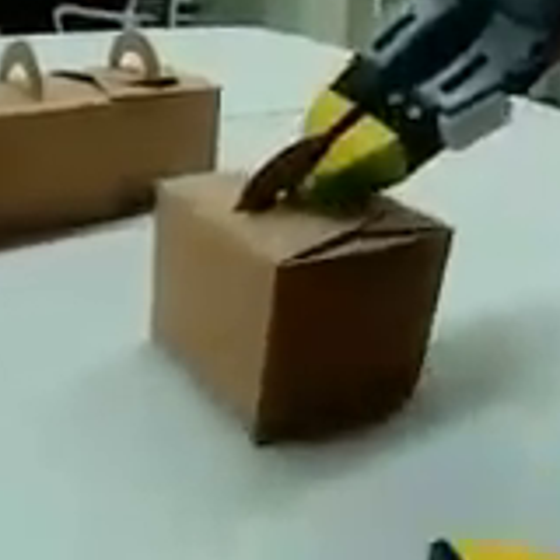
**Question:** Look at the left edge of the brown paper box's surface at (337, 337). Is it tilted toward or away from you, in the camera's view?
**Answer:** Toward

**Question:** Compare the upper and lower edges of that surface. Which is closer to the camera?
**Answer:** Upper

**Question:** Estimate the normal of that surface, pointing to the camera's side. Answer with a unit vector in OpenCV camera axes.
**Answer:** [0.52, 0.40, -0.75]

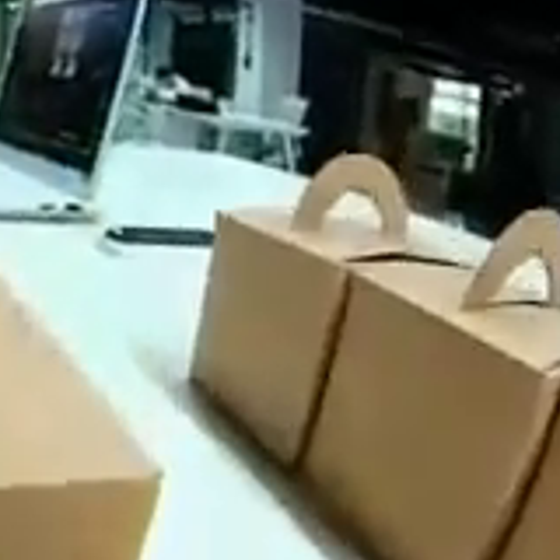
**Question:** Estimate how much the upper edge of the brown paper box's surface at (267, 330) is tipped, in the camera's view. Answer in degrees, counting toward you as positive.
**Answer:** 0

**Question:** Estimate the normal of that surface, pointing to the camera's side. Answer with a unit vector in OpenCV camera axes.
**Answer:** [-0.80, -0.02, -0.60]

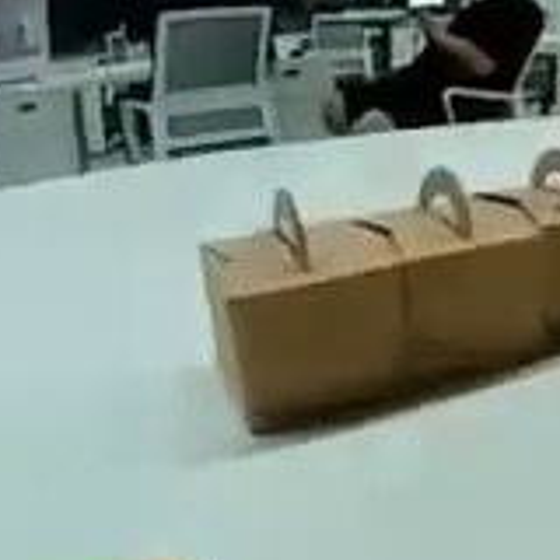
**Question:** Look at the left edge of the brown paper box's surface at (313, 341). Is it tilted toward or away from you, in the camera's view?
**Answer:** Toward

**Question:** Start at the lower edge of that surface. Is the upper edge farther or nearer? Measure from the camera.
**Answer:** Nearer

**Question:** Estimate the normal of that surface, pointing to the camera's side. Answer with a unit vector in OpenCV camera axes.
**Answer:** [0.28, 0.32, -0.91]

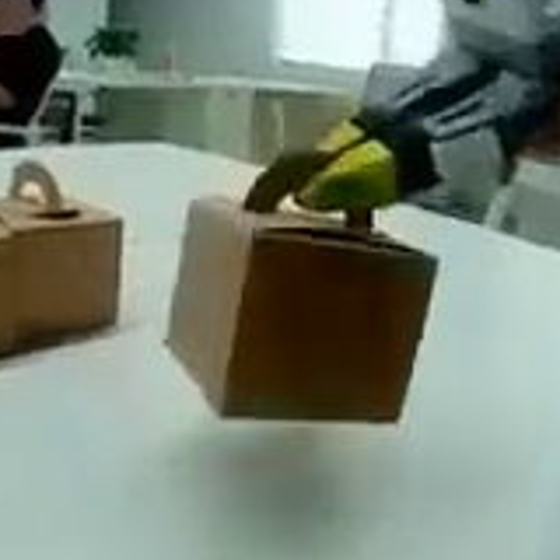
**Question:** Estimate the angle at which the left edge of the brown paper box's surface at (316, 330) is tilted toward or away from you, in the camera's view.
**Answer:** Toward by 26°

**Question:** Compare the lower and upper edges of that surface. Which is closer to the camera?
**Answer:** Upper

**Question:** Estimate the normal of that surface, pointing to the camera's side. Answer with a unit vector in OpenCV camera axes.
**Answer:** [0.38, 0.21, -0.90]

